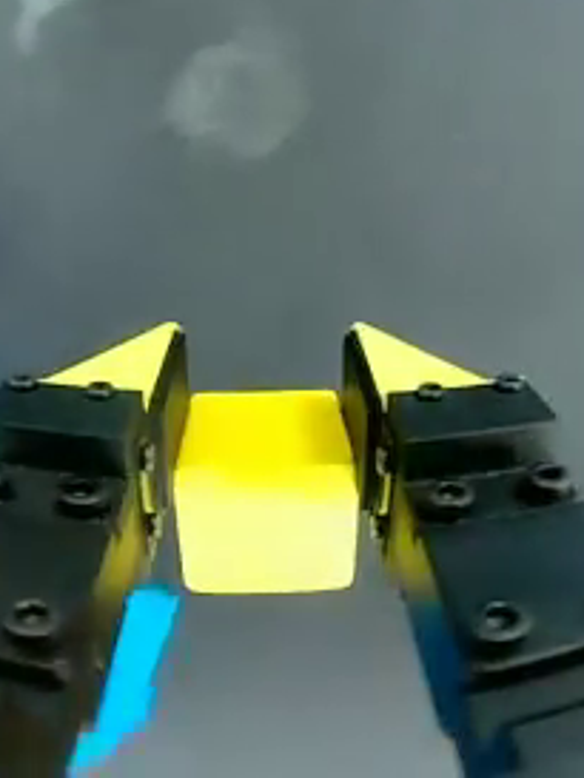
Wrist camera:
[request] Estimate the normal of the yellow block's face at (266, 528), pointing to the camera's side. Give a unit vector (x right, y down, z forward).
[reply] x=0.03, y=0.41, z=-0.91
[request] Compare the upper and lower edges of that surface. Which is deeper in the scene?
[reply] the lower edge
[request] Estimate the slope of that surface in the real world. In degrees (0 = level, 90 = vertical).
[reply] 6 degrees
